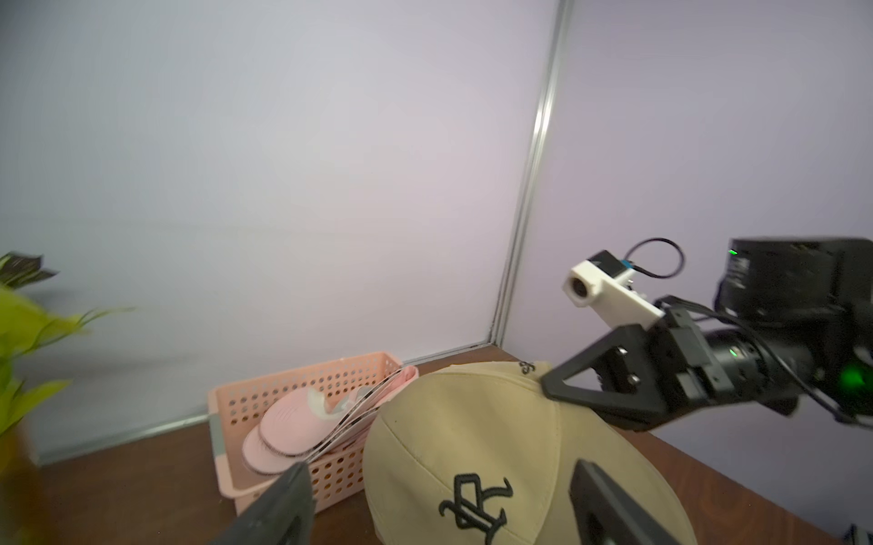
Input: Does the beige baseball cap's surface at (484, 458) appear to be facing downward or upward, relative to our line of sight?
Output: up
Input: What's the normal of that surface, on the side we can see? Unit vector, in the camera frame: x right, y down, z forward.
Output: x=-0.20, y=-0.66, z=-0.72
